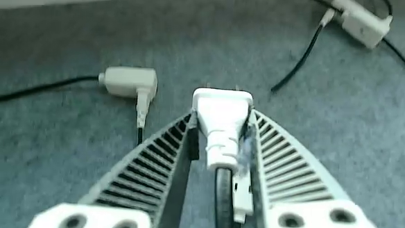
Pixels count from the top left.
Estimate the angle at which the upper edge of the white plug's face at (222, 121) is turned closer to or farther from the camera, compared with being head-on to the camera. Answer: Farther from the camera by 34 deg
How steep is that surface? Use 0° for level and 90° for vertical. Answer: 9 deg
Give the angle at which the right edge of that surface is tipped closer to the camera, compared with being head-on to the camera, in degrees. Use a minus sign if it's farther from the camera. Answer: 2
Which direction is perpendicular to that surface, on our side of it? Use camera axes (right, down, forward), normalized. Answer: (-0.07, -0.58, -0.81)
